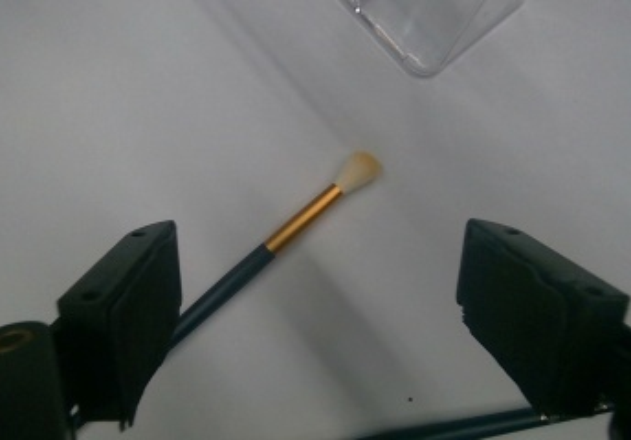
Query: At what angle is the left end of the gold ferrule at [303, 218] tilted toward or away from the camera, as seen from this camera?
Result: 4 degrees toward
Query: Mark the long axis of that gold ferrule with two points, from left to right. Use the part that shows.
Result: [268, 248] and [339, 188]
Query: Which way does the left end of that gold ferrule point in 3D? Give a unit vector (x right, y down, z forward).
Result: x=-0.75, y=0.65, z=-0.09
